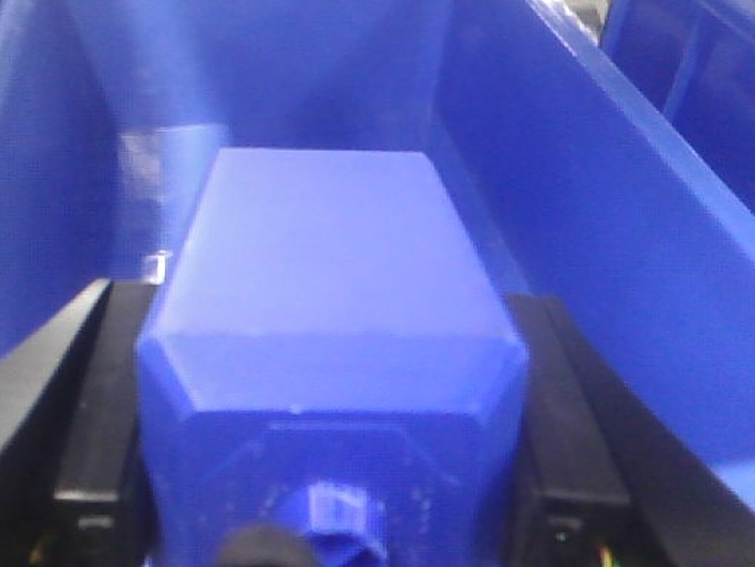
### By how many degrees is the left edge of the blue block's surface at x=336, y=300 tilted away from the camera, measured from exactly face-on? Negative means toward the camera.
-6

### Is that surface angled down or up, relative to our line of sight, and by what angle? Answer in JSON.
{"direction": "up", "degrees": 53}

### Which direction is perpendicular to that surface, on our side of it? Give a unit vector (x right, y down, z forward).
(0.09, -0.81, -0.58)

